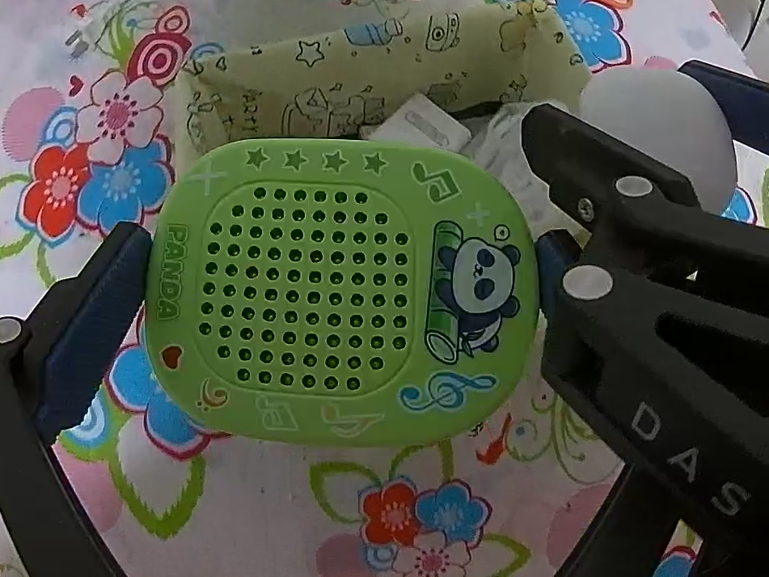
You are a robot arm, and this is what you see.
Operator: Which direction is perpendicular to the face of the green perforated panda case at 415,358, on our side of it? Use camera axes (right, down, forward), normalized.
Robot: x=0.07, y=-0.11, z=-0.99
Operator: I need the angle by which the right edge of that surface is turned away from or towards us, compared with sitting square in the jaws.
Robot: 2 deg towards us
